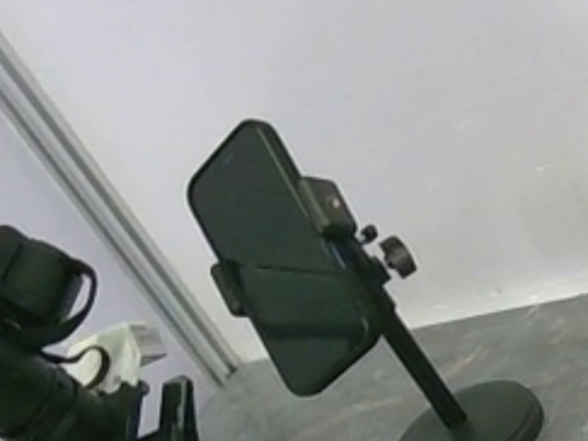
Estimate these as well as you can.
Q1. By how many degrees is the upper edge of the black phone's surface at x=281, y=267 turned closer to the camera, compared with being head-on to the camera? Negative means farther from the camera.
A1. 3

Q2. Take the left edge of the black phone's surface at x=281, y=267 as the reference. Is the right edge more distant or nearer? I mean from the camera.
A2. Nearer

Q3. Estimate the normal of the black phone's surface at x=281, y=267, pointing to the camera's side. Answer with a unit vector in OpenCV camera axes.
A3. (-0.70, -0.01, -0.72)

